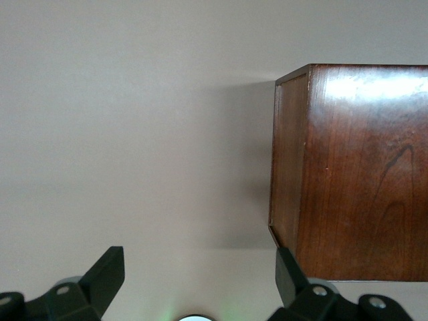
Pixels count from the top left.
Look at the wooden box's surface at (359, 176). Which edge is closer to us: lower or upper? the upper edge
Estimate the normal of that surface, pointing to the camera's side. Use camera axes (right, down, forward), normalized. [0.00, 0.18, -0.98]
